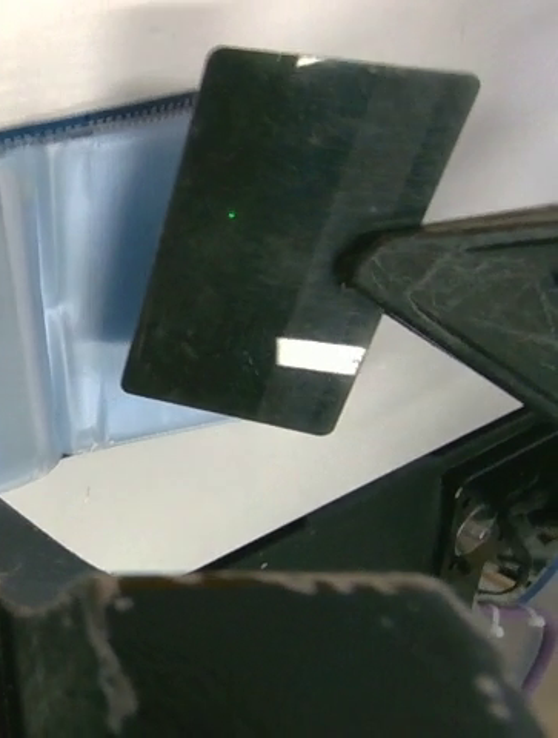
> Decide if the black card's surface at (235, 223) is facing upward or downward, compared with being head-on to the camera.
downward
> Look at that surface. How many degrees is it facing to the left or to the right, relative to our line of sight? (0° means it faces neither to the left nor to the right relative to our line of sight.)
to the right by 2°
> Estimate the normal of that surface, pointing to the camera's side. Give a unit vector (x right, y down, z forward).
[0.07, 0.34, -0.94]
